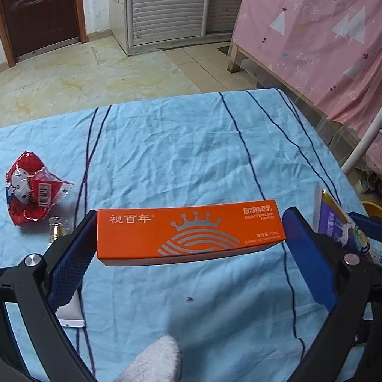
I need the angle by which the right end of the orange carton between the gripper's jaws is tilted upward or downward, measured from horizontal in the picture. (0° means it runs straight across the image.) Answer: upward by 5 degrees
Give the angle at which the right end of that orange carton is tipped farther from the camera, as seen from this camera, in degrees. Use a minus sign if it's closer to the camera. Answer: 13
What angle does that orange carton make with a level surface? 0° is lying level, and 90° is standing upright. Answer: 4 degrees
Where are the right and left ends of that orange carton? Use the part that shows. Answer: (283, 221) and (96, 238)
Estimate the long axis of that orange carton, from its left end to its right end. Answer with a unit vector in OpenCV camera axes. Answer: x=0.98, y=-0.05, z=0.21
